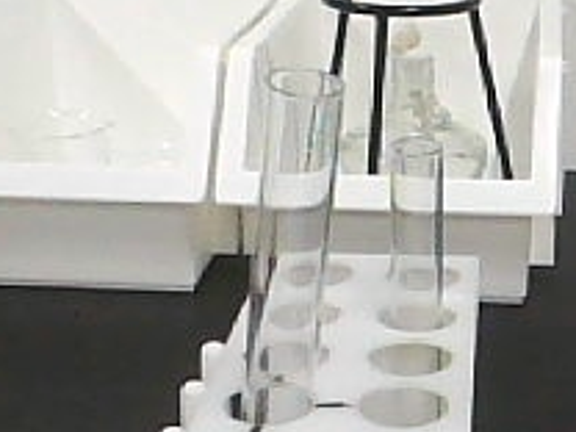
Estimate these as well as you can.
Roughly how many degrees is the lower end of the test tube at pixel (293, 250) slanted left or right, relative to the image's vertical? 7° left.
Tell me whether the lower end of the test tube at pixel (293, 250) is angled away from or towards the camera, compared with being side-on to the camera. Away from the camera.
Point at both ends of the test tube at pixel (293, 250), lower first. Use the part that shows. (271, 429) and (315, 70)
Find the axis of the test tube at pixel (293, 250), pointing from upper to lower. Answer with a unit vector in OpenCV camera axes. x=-0.11, y=0.90, z=0.43
